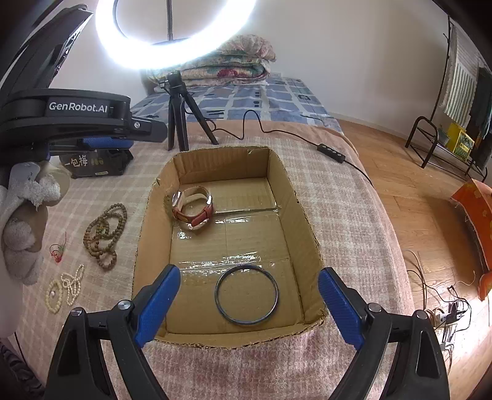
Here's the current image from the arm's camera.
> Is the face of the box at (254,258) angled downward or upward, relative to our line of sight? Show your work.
Normal (right, down, forward): (-0.01, -0.69, -0.72)
Result: Up
